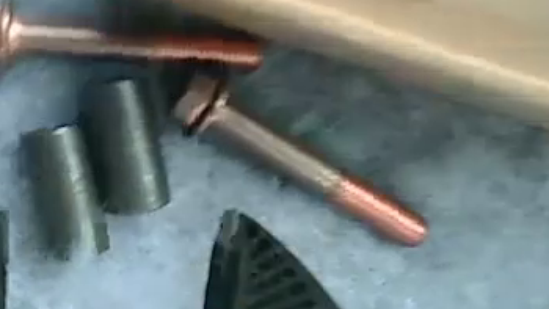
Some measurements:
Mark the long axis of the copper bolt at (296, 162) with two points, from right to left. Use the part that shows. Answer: (424, 240) and (183, 93)
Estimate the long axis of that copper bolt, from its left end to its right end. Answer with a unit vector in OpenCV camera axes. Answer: (0.80, 0.50, 0.34)
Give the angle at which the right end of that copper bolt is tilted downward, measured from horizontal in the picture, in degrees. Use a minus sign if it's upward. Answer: 31
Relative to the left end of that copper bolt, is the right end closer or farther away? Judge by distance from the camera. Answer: farther away
